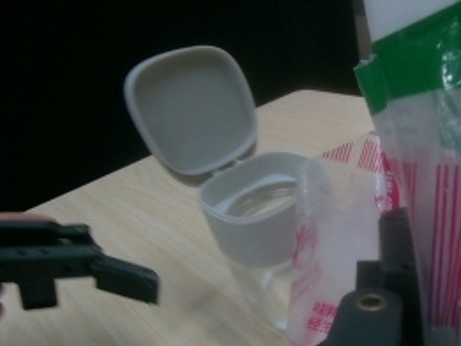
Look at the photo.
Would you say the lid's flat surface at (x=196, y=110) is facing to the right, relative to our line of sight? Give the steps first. Normal (right, down, forward): (0.50, 0.19, -0.85)
Result: Yes.
